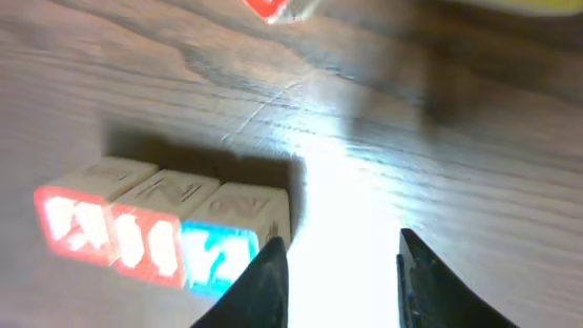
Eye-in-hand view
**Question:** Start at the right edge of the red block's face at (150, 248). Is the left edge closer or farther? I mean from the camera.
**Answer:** Farther

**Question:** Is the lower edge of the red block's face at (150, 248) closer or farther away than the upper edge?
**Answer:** Farther away

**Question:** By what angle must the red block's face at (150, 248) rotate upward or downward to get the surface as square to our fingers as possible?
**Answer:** Turn it down by 7°

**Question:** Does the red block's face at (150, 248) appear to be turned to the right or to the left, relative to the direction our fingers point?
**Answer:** Left

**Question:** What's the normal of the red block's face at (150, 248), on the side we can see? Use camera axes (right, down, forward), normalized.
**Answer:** [-0.35, 0.37, -0.86]

